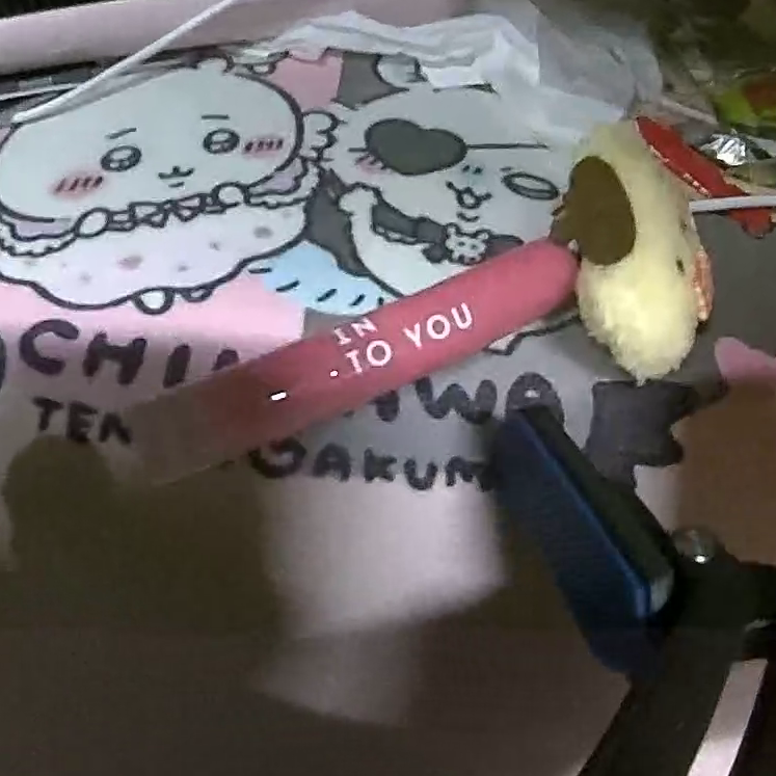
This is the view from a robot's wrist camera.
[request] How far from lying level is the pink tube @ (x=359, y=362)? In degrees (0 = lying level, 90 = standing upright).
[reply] 3°.
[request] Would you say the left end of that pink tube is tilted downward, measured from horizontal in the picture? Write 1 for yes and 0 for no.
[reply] 1
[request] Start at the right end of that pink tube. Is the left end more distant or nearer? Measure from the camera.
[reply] Nearer.
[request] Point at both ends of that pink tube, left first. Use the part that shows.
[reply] (x=134, y=450) and (x=576, y=259)
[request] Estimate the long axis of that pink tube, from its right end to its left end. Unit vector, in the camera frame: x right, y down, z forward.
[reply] [-0.88, 0.39, -0.28]
